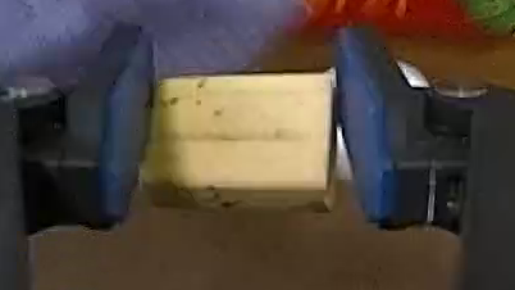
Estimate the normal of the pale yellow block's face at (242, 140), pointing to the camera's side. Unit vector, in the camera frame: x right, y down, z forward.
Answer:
[-0.24, -0.34, -0.91]
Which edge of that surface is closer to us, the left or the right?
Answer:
The right edge
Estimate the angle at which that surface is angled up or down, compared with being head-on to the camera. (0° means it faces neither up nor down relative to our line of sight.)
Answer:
21° up
